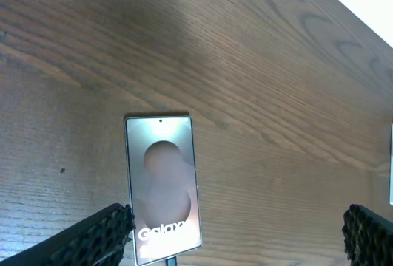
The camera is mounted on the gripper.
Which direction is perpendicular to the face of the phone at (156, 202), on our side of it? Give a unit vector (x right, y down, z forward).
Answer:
x=0.25, y=-0.07, z=-0.97
